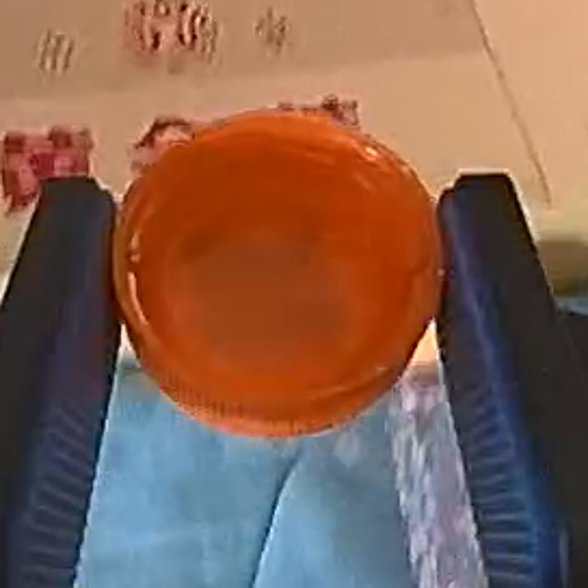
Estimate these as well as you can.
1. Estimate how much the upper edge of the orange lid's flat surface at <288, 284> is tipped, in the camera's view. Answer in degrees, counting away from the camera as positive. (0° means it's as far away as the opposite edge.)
-4
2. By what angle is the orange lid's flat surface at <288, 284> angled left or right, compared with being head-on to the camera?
right by 1°
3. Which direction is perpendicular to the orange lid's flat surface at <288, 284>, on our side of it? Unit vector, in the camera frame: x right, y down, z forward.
x=0.02, y=0.07, z=-1.00
